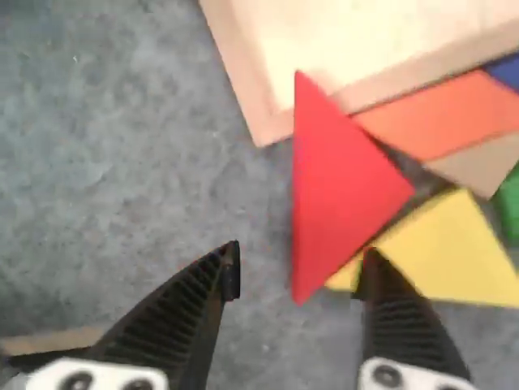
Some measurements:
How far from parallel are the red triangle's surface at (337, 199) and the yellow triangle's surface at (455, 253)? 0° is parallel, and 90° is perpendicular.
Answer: 13°
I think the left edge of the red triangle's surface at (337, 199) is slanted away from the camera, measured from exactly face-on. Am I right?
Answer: no
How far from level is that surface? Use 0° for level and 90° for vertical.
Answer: 10°
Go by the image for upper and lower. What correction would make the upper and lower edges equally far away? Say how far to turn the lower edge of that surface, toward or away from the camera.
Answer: turn it toward the camera by 23°
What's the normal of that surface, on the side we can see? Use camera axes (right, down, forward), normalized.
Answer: (0.21, 0.35, -0.91)
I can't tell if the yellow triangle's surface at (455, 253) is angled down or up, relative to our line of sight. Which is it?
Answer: down
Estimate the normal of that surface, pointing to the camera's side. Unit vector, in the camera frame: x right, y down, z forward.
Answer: (0.02, 0.25, -0.97)
